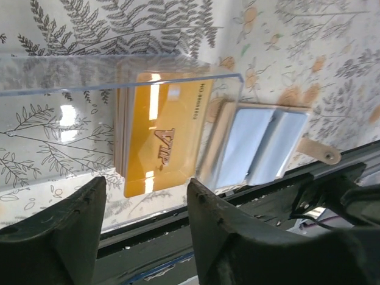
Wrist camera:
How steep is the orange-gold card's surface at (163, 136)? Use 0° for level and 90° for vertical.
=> 2°
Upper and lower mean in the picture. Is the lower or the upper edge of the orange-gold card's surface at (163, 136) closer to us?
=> upper
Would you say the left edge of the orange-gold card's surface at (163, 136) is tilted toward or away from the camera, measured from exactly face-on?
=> toward
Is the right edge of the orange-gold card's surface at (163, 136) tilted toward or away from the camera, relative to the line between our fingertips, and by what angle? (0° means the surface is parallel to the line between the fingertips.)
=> 26° away
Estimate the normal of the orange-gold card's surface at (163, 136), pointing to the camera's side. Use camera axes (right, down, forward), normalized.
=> [0.56, 0.47, -0.69]
